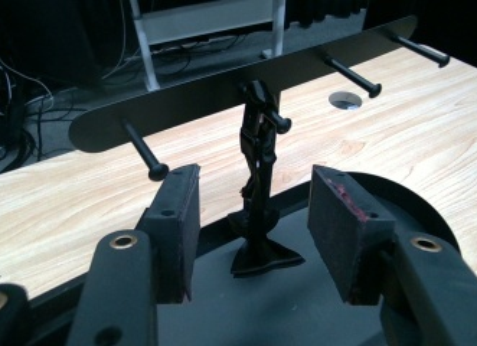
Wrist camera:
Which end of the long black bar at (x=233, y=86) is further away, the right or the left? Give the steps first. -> Ends: right (x=417, y=29); left (x=70, y=138)
Axis, left to right (right, down, forward): x=0.84, y=-0.37, z=0.40
Result: The right end
